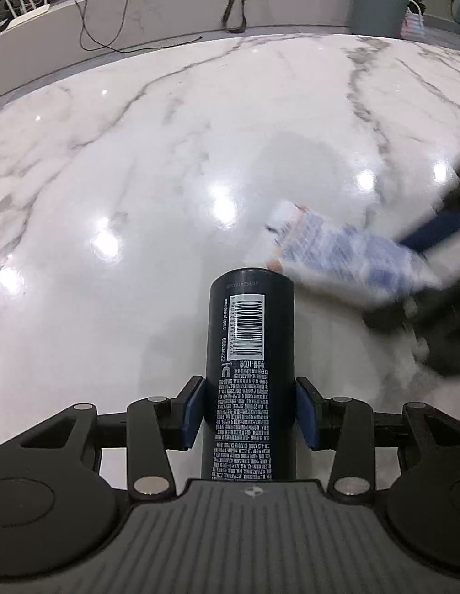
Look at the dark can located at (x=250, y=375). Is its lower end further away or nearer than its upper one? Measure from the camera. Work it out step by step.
Ends: lower (x=251, y=481); upper (x=248, y=267)
Axis, upper to lower (right, down, forward): x=-0.01, y=0.91, z=-0.41
Result: nearer

